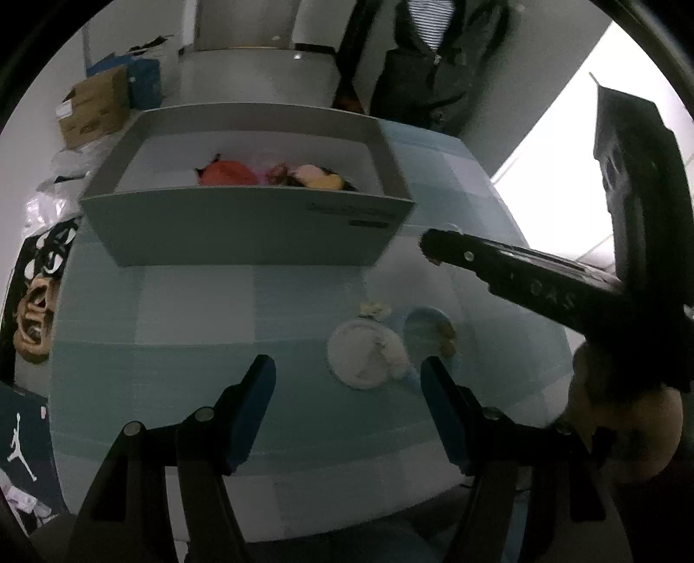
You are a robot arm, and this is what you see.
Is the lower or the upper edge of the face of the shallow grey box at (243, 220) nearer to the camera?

upper

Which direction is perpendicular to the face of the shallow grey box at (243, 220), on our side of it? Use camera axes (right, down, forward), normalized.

[0.14, 0.87, -0.47]

